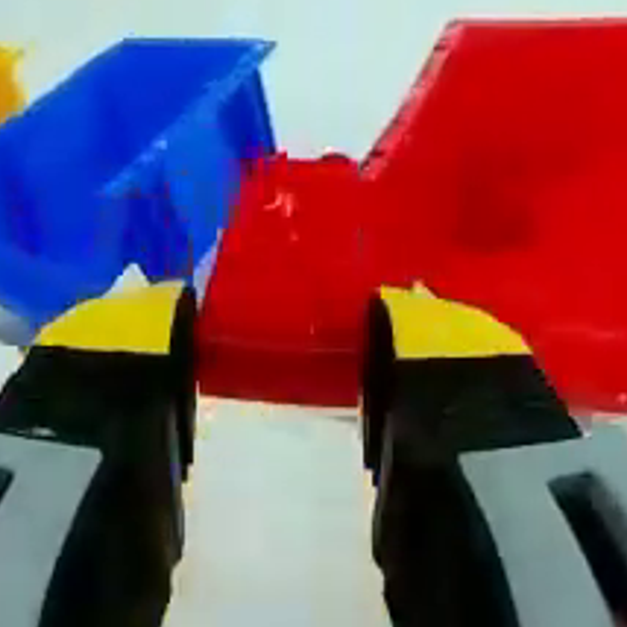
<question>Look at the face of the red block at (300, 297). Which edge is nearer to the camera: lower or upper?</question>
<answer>lower</answer>
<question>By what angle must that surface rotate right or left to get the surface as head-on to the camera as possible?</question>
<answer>turn it 1° left</answer>
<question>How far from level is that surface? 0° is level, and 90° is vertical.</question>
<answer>11°</answer>
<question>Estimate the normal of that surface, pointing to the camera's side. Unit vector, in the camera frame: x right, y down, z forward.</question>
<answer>[0.03, -0.63, -0.77]</answer>
